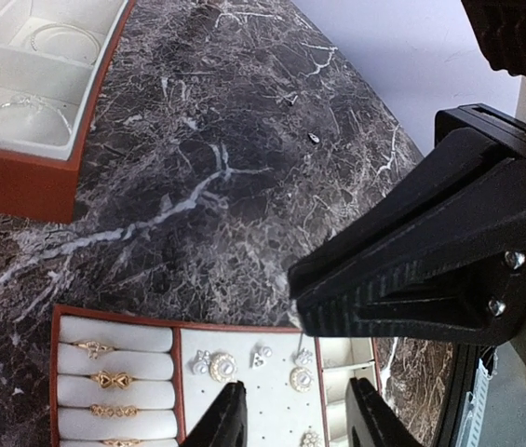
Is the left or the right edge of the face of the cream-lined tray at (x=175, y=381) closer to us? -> left
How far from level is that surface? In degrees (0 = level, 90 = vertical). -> 0 deg
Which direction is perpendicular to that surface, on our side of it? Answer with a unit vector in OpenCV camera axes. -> x=0.54, y=-0.39, z=-0.74
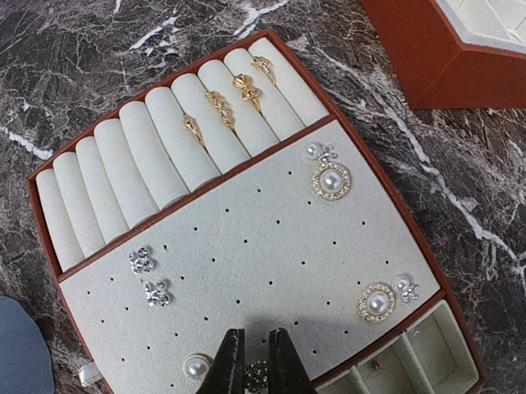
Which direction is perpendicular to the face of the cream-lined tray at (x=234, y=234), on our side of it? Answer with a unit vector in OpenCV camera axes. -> x=-0.02, y=-0.24, z=-0.97
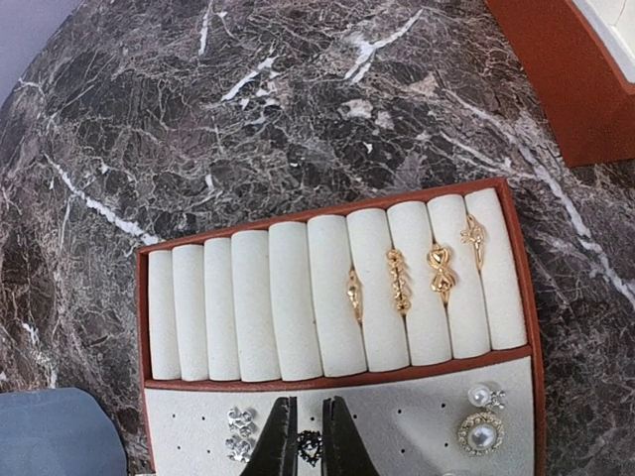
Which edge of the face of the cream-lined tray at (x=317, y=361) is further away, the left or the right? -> left
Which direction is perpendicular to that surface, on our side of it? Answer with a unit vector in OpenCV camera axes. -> x=-0.26, y=-0.27, z=-0.93
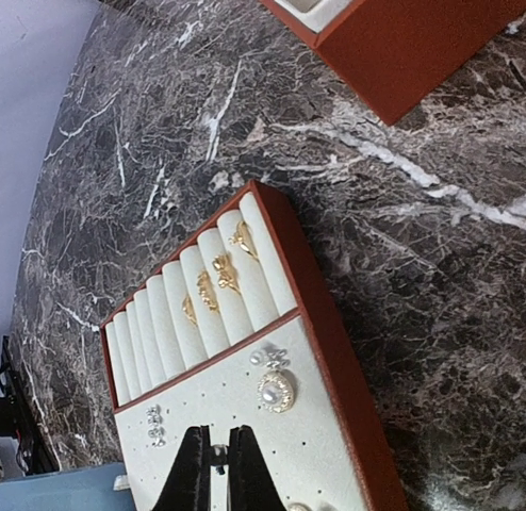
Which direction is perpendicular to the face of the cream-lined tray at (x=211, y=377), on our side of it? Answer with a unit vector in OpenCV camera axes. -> x=-0.64, y=-0.18, z=-0.75
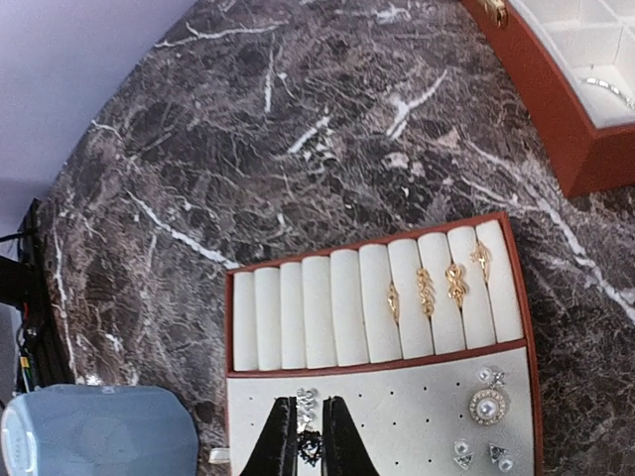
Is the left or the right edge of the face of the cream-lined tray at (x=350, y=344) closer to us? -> right
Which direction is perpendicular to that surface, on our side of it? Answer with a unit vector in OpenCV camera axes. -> x=-0.40, y=-0.37, z=-0.84
